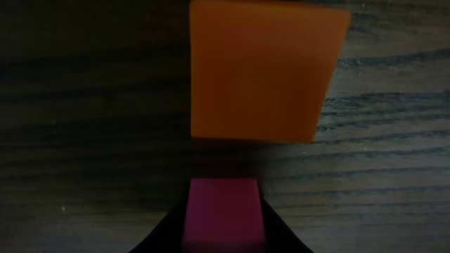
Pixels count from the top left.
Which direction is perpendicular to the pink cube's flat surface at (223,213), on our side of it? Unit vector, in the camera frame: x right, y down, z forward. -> [0.06, -0.84, -0.54]
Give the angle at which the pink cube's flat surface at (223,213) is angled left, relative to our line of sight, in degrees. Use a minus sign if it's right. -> -4
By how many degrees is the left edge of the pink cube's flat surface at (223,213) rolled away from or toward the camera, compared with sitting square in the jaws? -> 2 degrees toward.
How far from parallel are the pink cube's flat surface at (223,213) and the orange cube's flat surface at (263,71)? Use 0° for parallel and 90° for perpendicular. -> 88 degrees.
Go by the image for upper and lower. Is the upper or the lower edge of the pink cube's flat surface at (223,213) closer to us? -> Lower.
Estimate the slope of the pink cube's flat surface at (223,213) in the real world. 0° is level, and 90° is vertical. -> 88 degrees.
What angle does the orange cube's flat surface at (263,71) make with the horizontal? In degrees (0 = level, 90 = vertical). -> 2 degrees.
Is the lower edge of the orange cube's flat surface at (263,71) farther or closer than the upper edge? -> Farther.
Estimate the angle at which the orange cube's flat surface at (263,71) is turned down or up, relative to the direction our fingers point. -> 5 degrees down.
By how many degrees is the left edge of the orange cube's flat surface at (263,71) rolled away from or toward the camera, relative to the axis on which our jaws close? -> 0 degrees.
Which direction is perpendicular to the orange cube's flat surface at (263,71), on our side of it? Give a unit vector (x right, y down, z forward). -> [-0.01, 0.52, -0.86]
